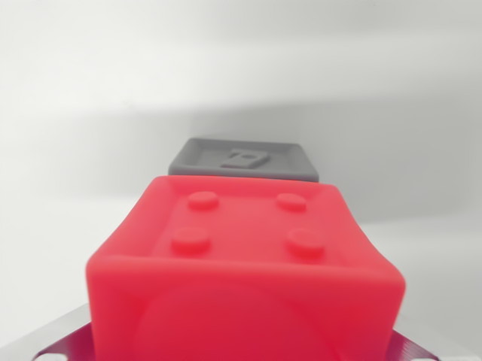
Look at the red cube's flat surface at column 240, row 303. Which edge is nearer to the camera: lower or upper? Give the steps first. Normal (right, down, forward): (0.00, 0.36, -0.93)
Result: upper
